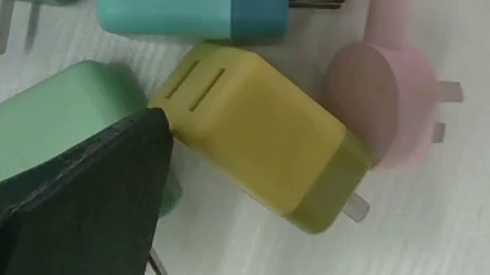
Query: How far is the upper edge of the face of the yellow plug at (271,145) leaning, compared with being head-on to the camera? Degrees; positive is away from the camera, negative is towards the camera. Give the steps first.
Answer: Normal (right, down, forward): [0.02, 0.04, -1.00]
Result: -3
